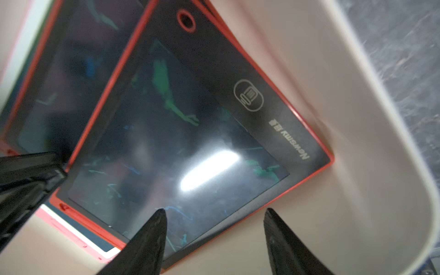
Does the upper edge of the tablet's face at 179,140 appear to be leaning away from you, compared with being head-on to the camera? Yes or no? No.
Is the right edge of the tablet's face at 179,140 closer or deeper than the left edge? Closer.
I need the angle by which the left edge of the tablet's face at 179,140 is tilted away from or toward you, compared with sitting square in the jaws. 7° away.
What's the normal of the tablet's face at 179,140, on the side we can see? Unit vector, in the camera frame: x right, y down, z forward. [-0.10, 0.40, -0.91]
